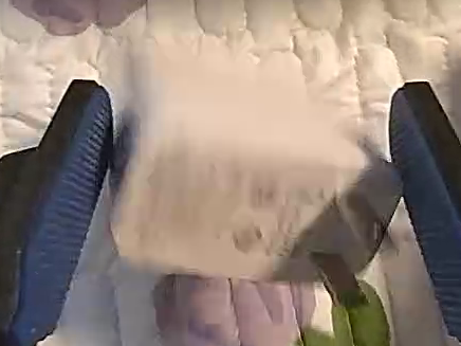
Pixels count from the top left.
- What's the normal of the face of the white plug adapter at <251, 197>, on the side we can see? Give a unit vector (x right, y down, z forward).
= [0.07, 0.24, -0.97]
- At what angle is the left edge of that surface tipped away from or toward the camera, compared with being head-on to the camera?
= 6° toward the camera
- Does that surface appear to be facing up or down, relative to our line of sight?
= down
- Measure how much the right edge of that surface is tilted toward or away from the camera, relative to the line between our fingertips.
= 5° away from the camera
